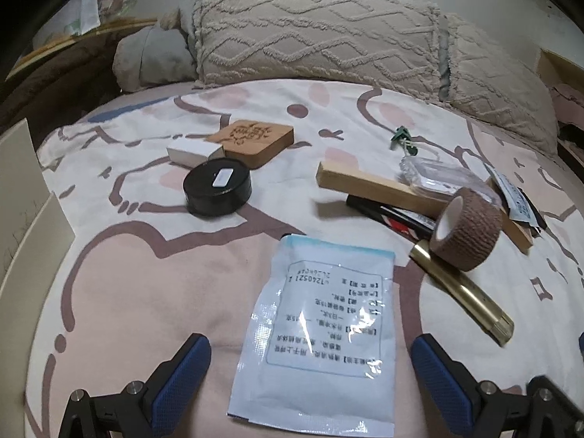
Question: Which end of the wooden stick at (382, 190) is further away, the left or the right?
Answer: The right end.

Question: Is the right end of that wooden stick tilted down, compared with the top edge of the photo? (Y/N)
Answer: Y

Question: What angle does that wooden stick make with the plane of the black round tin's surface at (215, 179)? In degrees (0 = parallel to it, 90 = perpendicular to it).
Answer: 10°.

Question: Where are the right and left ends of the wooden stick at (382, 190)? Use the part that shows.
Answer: (445, 213) and (317, 171)

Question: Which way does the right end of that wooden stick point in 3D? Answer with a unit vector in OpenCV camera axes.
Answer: (0.98, 0.20, 0.09)

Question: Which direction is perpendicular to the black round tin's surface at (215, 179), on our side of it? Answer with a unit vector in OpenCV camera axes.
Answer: (0.03, -0.69, -0.72)

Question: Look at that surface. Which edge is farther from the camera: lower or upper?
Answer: The upper edge.

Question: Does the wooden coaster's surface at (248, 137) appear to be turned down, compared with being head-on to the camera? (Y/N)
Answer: N

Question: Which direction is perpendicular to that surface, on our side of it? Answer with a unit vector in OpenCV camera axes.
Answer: (-0.05, -0.71, -0.70)

